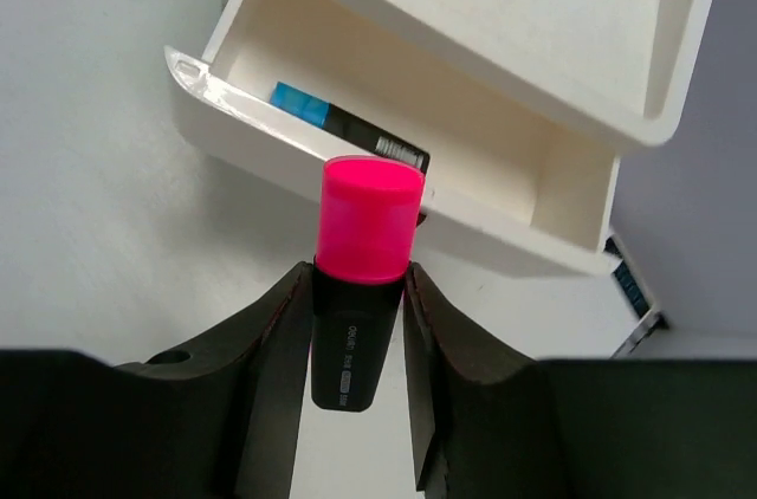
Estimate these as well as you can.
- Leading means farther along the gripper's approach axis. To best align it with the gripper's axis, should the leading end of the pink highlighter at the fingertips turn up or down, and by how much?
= turn it 70 degrees down
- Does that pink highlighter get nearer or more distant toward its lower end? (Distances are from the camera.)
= more distant
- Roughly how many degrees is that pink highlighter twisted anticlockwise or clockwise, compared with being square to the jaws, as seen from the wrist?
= 7 degrees clockwise
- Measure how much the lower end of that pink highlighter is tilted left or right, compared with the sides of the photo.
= 8 degrees left
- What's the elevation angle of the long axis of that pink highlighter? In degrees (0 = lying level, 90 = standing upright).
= 40 degrees
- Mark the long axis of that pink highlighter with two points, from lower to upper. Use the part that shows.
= (341, 410) and (375, 157)
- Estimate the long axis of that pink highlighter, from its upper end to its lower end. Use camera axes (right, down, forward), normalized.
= x=-0.13, y=0.82, z=0.56
